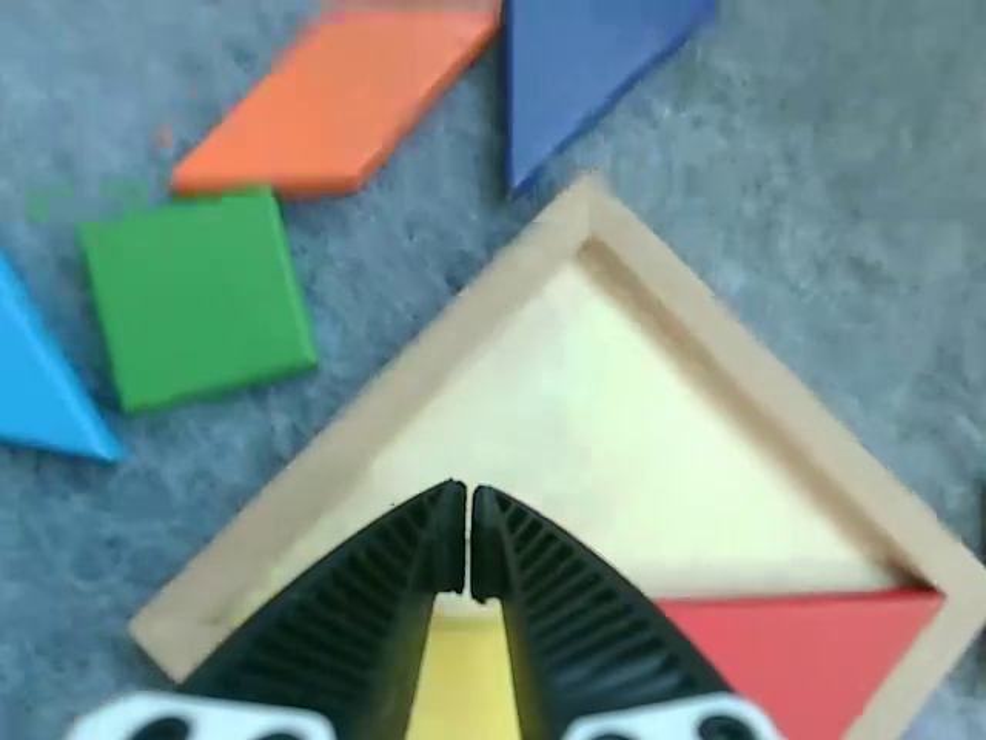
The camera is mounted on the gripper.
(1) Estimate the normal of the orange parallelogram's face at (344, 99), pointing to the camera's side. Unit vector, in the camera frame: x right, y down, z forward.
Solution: x=0.10, y=-0.14, z=-0.99
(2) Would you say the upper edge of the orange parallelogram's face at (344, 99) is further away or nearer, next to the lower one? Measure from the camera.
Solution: further away
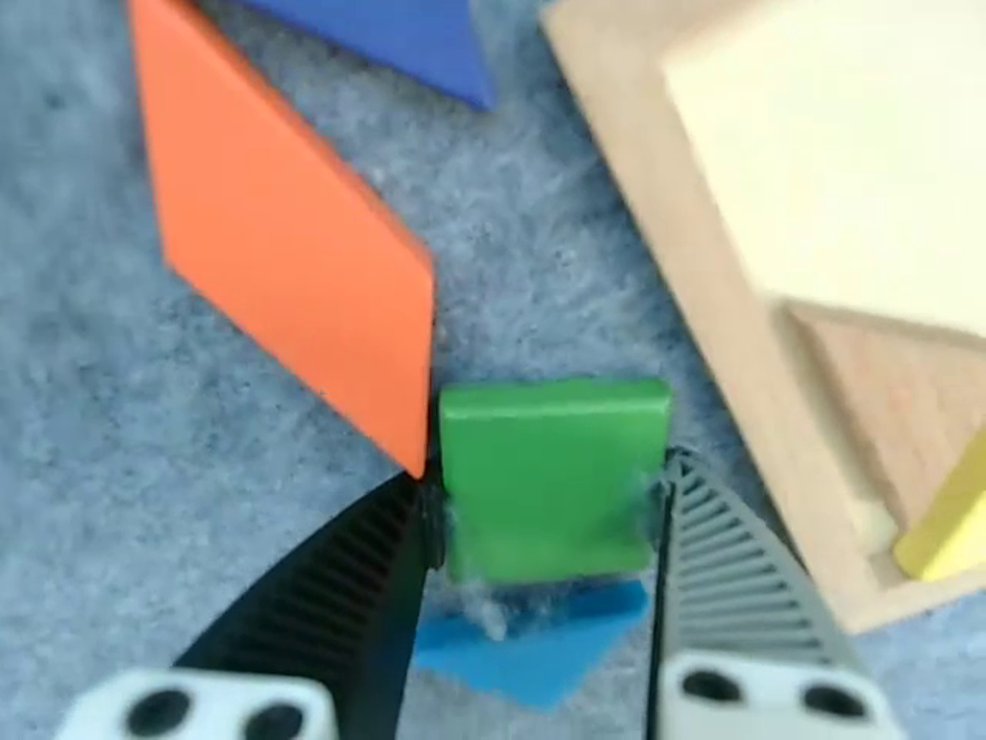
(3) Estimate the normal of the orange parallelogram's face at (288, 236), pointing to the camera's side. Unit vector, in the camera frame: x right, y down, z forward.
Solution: x=0.00, y=0.50, z=-0.87
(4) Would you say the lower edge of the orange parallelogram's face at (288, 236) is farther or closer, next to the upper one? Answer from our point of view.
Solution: farther
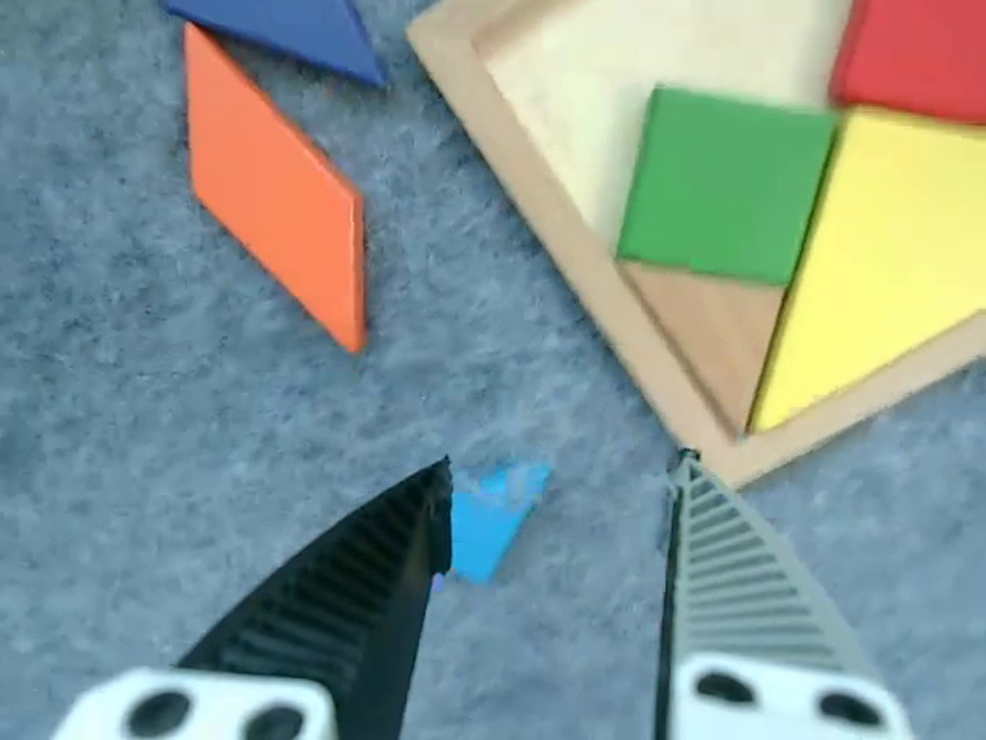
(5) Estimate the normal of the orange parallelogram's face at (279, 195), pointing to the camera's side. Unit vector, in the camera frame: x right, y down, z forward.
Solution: x=-0.10, y=0.24, z=-0.97
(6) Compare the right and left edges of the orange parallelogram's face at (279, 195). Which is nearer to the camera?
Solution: right
